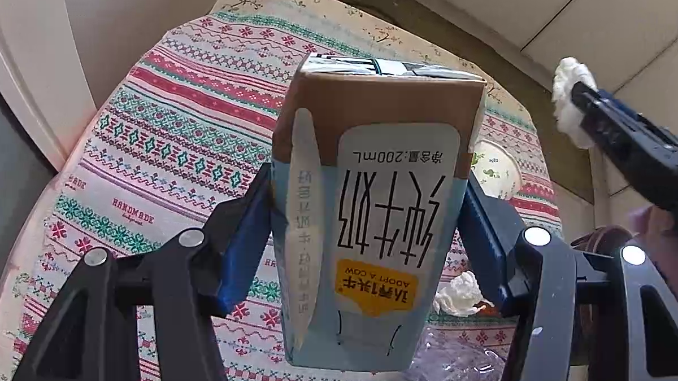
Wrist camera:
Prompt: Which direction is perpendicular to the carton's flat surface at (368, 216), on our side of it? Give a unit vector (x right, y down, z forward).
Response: [-0.09, 0.38, -0.92]

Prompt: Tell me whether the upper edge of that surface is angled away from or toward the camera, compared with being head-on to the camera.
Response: toward

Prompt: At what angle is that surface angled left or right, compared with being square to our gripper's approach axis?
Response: 2° left

